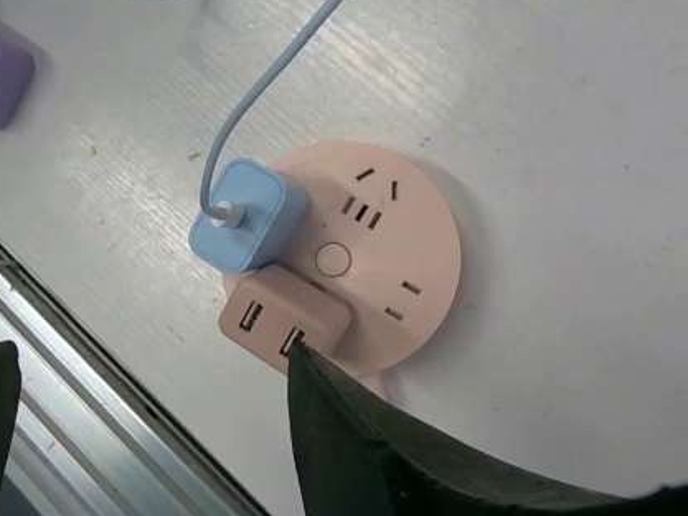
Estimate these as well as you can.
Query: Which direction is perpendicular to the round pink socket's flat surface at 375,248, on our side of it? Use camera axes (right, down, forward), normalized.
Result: x=-0.15, y=0.00, z=-0.99
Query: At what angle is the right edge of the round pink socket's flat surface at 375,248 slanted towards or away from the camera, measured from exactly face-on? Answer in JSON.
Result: {"direction": "towards", "degrees": 6}
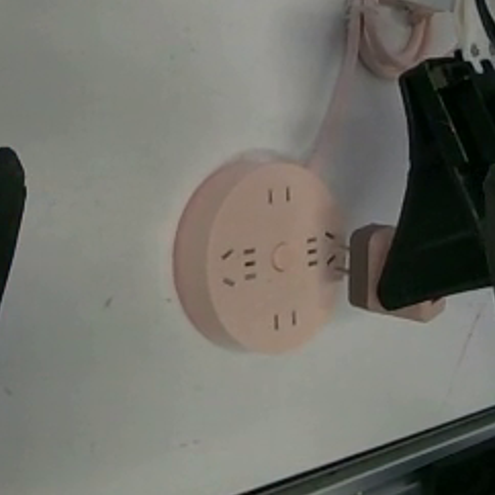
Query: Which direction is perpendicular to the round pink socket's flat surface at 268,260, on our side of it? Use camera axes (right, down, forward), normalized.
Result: x=0.64, y=0.07, z=-0.76
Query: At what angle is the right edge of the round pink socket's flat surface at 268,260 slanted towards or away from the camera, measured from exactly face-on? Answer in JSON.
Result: {"direction": "away", "degrees": 42}
